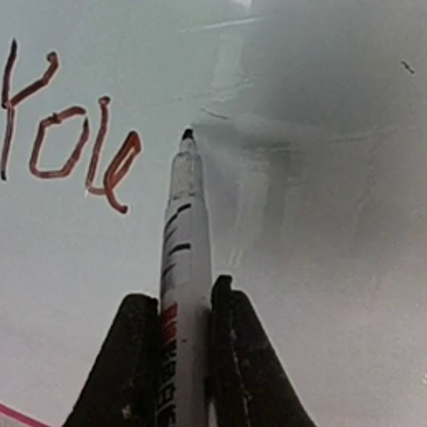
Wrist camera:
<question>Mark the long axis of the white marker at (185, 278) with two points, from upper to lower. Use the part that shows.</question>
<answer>(188, 129) and (181, 426)</answer>
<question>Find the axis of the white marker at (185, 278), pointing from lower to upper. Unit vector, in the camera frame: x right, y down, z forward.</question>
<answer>x=-0.03, y=-0.48, z=0.88</answer>
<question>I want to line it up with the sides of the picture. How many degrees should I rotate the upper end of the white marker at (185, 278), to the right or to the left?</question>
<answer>Turn it 1° left</answer>
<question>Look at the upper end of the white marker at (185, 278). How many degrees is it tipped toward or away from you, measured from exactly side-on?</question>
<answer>61° away</answer>
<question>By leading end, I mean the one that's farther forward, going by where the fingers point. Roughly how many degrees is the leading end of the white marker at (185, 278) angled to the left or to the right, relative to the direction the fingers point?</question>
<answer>1° right</answer>
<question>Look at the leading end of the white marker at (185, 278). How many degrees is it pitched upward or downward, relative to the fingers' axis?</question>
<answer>16° down</answer>
